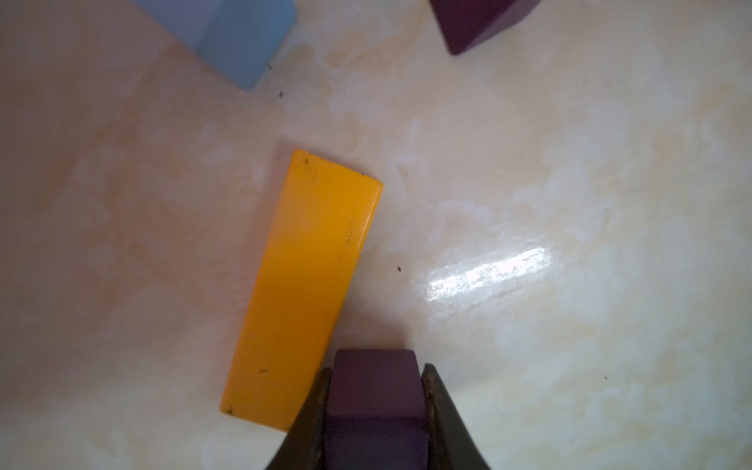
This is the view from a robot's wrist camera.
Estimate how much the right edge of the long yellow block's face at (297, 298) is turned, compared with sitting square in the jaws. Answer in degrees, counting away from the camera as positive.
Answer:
0
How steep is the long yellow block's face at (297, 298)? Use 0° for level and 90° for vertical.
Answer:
2°
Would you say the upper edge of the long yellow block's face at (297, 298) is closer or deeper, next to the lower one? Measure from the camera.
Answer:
Closer
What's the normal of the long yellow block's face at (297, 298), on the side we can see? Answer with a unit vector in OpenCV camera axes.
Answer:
x=0.02, y=0.17, z=-0.99
